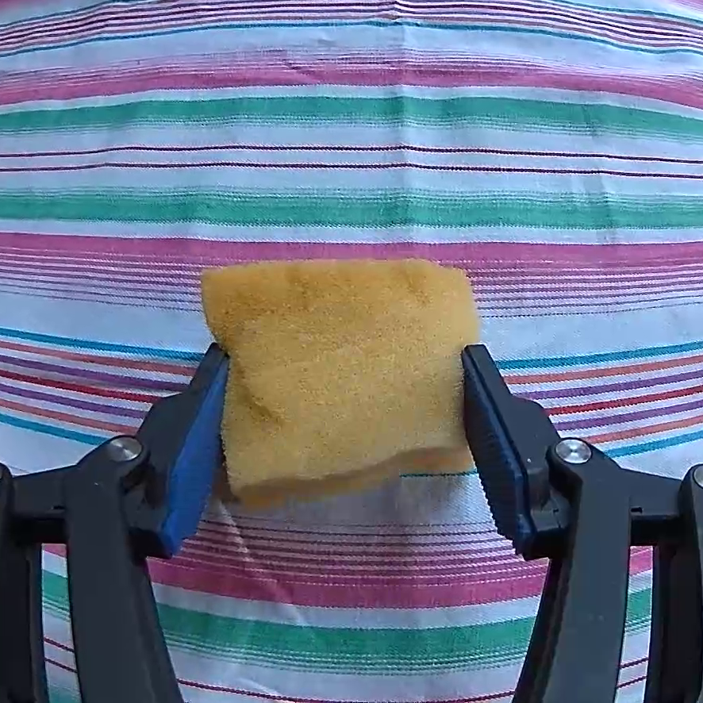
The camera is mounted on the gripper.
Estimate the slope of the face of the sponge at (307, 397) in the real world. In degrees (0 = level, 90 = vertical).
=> 13 deg.
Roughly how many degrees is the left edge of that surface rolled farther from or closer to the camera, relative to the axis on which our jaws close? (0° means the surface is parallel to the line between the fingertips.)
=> Farther by 5 deg.
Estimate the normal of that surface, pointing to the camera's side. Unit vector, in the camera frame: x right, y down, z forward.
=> [-0.07, -0.04, -1.00]
